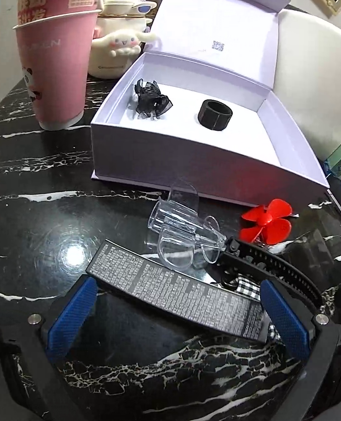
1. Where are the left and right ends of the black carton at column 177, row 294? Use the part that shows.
column 93, row 254 and column 264, row 324
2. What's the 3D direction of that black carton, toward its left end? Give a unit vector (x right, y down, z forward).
[-0.91, -0.36, 0.19]
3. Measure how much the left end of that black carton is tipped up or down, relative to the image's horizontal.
up by 23 deg
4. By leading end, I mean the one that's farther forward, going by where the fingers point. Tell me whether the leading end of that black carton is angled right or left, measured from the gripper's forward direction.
left
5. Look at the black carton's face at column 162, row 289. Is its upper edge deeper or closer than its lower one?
deeper
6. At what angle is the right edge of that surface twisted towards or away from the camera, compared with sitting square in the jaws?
away by 1 deg
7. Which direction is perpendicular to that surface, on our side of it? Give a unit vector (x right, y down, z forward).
[0.02, -0.53, -0.85]
